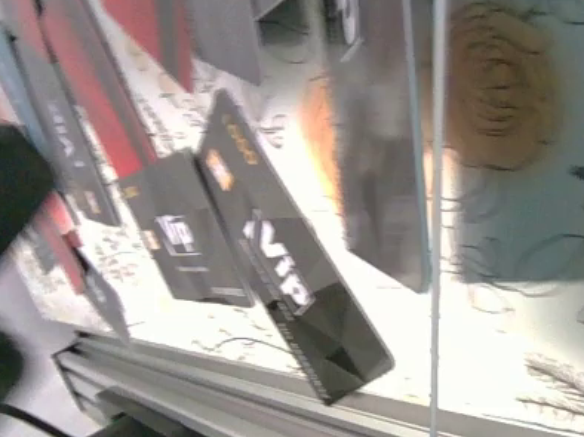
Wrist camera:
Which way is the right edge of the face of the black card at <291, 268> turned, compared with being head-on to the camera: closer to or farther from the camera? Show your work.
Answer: Normal (right, down, forward): [-0.82, 0.36, -0.45]
Result: Closer to the camera.
